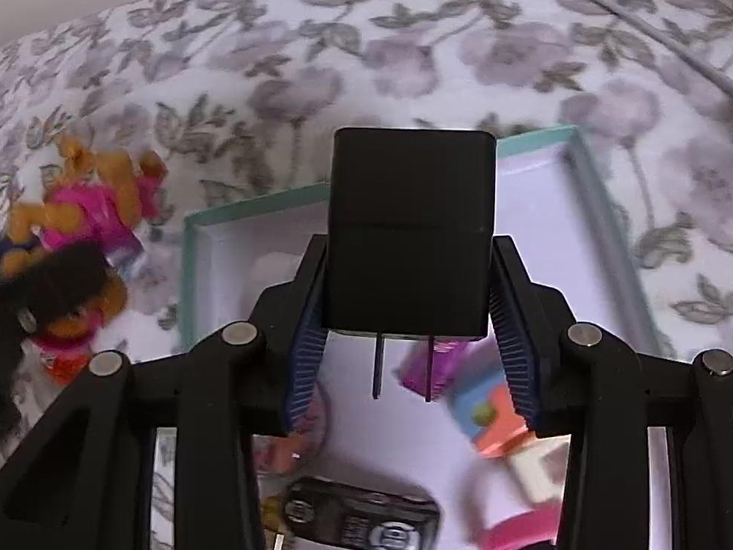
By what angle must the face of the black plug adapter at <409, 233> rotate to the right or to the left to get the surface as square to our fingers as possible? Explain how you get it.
Normal (right, down, forward): (-0.12, -0.03, -0.99)
Fingers: (0.08, -0.55, 0.83)
Result: turn it right by 3°
